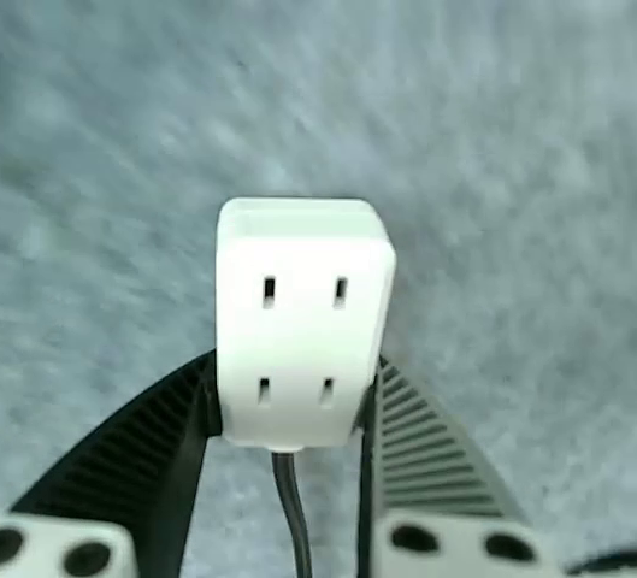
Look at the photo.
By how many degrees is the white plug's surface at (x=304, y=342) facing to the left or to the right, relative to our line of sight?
To the right by 4 deg

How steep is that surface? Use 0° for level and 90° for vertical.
7 deg

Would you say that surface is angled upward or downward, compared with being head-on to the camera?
Downward

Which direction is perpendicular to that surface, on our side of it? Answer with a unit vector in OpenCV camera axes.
(0.08, 0.57, -0.82)

